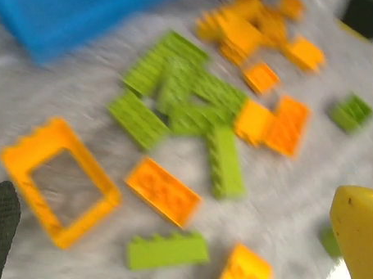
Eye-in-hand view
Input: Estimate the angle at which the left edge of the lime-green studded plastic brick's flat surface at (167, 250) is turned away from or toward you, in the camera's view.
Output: Toward me by 4°
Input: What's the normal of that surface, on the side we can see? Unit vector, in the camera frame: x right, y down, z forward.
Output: x=0.13, y=-0.34, z=-0.93
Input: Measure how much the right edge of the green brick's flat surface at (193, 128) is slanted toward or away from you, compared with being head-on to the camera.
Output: Away from me by 11°
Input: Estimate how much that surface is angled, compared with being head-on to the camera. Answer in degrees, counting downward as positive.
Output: 0
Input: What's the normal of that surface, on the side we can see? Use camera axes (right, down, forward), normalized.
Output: x=0.17, y=0.04, z=-0.98
